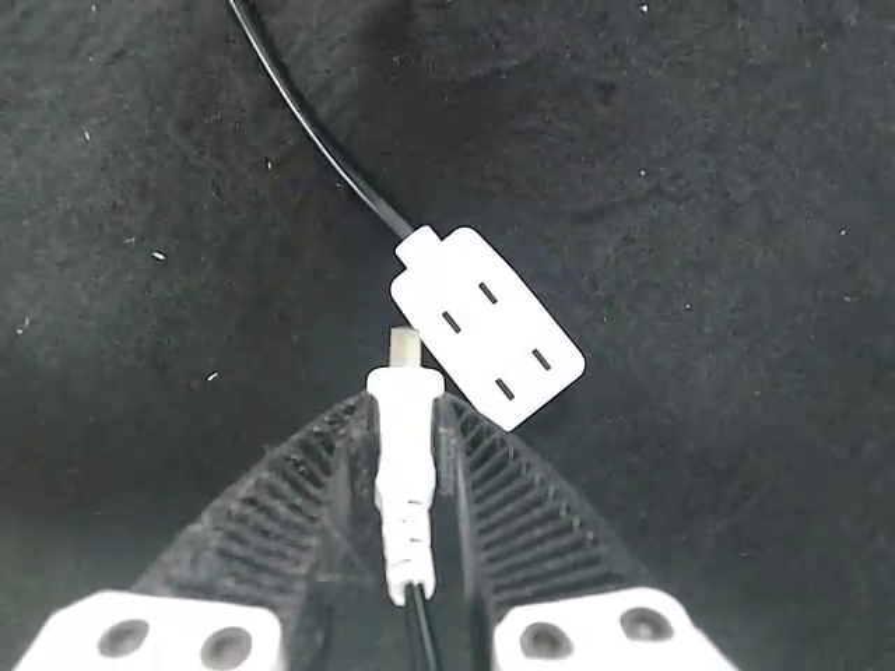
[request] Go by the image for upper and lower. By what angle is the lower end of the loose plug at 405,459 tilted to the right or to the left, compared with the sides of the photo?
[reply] 1° to the right.
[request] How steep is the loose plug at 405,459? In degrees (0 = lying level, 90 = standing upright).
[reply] 35°.
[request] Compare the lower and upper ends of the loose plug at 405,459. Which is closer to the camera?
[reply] The lower end.
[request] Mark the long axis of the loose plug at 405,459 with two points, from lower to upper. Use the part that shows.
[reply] 408,604 and 401,327
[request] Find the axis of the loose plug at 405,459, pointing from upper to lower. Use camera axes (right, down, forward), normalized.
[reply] (0.06, 0.85, -0.53)
